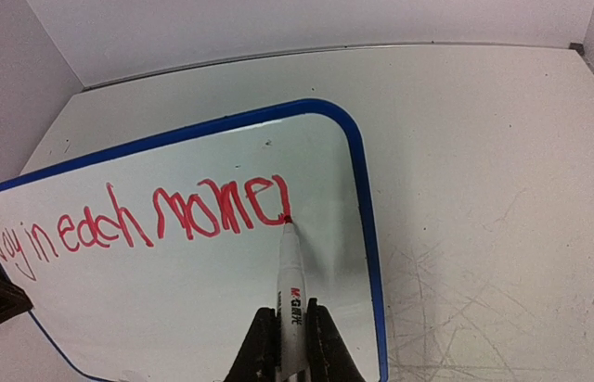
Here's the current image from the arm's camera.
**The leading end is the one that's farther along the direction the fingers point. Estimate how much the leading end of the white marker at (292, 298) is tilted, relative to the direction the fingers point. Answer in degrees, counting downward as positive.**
10

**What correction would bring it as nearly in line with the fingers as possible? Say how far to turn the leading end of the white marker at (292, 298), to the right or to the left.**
turn it 1° right

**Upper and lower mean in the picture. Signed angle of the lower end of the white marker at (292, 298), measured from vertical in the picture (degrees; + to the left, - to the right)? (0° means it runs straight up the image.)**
-2

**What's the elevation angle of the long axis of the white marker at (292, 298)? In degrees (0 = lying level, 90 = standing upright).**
33°

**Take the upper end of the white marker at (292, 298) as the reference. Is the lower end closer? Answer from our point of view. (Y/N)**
Y

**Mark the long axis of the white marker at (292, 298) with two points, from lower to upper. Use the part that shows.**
(295, 381) and (289, 216)

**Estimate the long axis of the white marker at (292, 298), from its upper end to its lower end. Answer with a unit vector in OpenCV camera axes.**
x=0.04, y=0.38, z=-0.93

